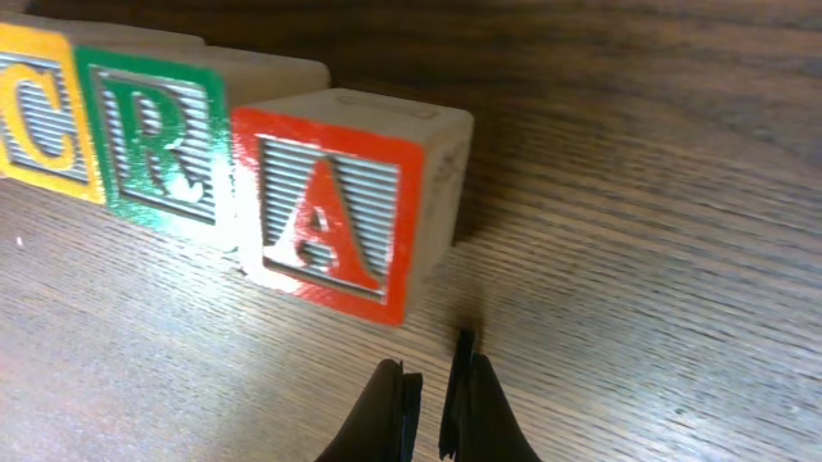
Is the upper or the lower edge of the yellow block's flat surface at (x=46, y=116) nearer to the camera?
upper
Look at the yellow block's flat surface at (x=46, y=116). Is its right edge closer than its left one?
yes
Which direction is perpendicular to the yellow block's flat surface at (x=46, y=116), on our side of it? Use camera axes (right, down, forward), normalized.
x=-0.35, y=0.37, z=-0.86
